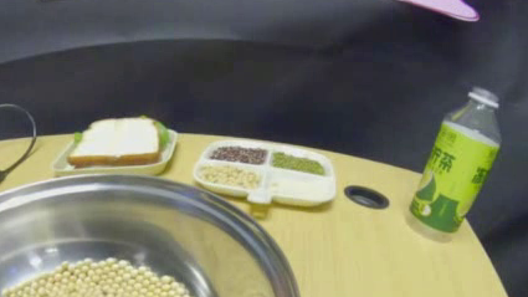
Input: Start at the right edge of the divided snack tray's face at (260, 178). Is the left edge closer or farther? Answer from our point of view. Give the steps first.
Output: Normal (right, down, forward): (0.13, -0.92, -0.36)
Result: Closer
